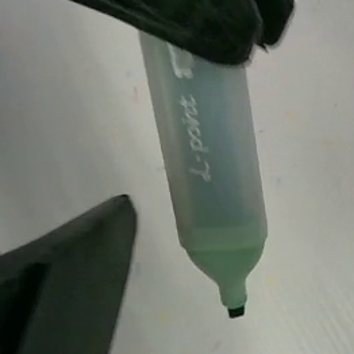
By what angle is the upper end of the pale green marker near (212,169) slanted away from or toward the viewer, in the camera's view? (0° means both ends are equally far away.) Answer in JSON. {"direction": "toward", "degrees": 26}
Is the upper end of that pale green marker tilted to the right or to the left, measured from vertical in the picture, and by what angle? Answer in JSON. {"direction": "left", "degrees": 13}
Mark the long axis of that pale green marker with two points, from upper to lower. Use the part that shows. (180,26) and (245,314)
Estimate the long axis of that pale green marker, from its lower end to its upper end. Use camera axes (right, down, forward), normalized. (-0.23, -0.89, -0.40)
